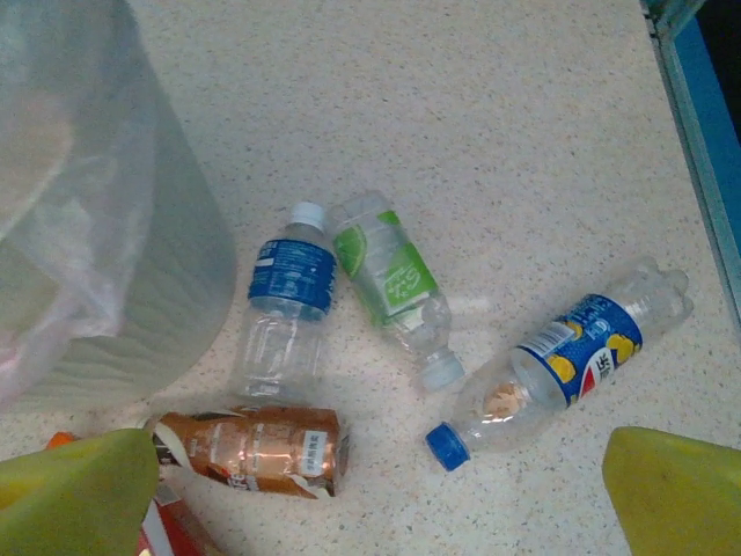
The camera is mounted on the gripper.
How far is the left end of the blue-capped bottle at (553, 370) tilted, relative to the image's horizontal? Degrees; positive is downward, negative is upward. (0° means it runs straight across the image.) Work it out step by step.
Ends: left (434, 455); right (685, 274)
Result: 36
